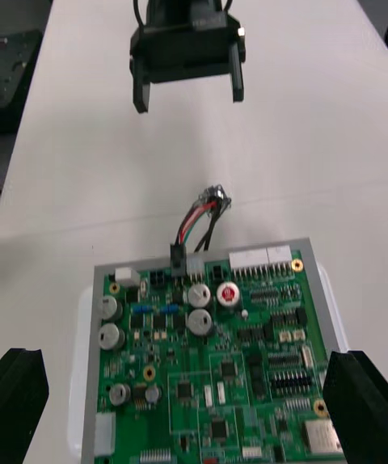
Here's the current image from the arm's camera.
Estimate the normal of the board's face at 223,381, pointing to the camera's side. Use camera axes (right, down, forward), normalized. (-0.17, -0.39, -0.91)
